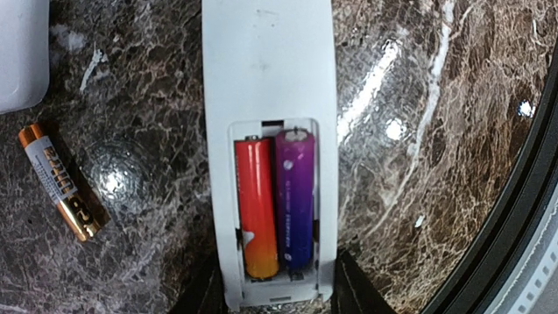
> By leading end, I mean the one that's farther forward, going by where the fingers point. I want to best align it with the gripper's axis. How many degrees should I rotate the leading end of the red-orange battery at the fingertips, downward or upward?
turn it 70 degrees downward
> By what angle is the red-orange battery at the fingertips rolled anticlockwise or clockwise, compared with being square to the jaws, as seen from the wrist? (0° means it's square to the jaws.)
2 degrees anticlockwise
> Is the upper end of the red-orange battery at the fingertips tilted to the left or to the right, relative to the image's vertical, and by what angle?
4 degrees to the left
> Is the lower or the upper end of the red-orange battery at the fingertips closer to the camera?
the upper end
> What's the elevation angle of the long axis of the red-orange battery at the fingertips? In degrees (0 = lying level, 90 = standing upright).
3 degrees
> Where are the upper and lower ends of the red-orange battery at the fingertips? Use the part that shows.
(x=252, y=137) and (x=262, y=278)
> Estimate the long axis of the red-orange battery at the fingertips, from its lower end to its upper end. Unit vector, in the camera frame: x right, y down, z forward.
x=-0.04, y=-0.97, z=-0.23
